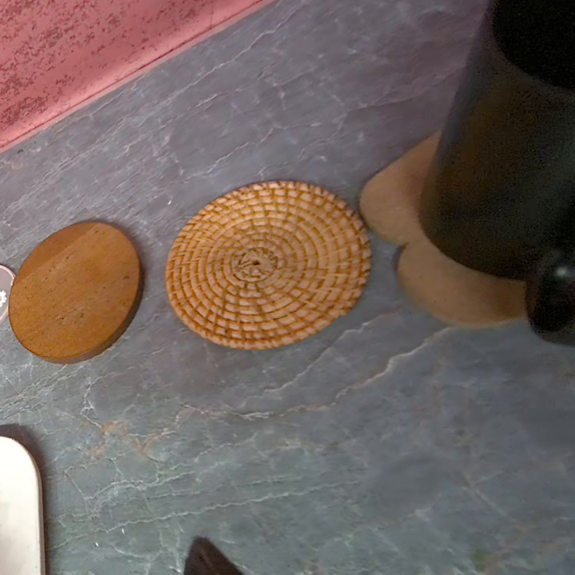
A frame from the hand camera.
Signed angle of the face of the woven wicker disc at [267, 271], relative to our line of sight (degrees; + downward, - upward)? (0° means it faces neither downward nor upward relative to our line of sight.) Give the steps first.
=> Normal (right, down, forward): (-0.03, -0.46, -0.89)
Result: -29
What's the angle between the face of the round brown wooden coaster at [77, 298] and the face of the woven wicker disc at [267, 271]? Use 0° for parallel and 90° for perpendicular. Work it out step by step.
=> Normal (right, down, forward): (-0.02, -0.46, -0.89)
Other normal: (-0.03, -0.46, -0.89)
Result: 1°
